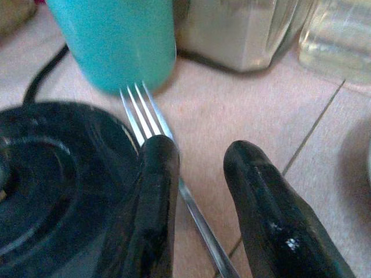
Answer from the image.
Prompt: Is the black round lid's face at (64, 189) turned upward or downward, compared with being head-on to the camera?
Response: Upward.

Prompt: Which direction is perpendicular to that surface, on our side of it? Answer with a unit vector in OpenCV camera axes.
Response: x=0.01, y=-0.59, z=-0.81

